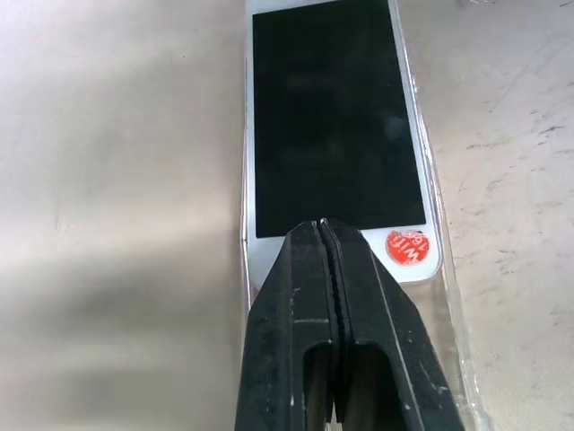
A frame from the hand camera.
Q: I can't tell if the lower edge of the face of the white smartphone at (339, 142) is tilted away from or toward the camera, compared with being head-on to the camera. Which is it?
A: toward the camera
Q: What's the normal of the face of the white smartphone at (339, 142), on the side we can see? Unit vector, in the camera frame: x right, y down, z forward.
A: x=-0.16, y=-0.34, z=-0.93
